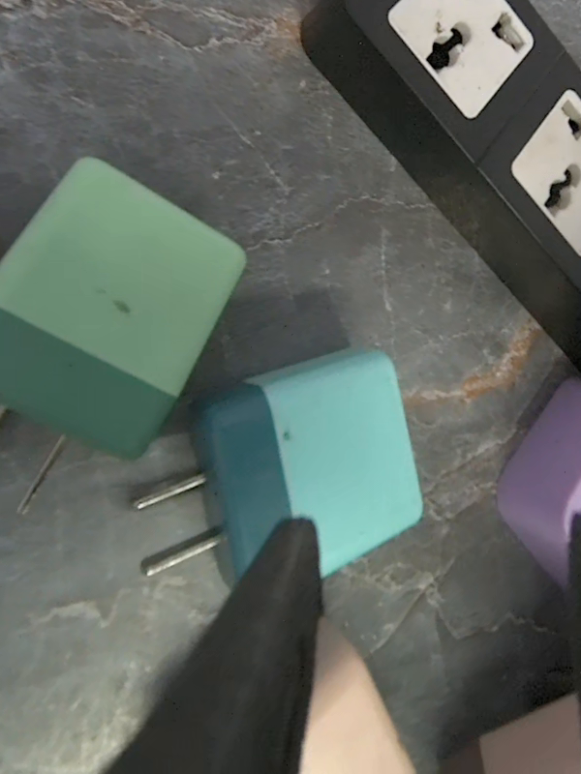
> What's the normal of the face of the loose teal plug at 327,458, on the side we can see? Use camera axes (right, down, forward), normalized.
x=0.34, y=0.08, z=-0.94
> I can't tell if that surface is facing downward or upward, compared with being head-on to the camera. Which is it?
Down
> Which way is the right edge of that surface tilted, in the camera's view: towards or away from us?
Away
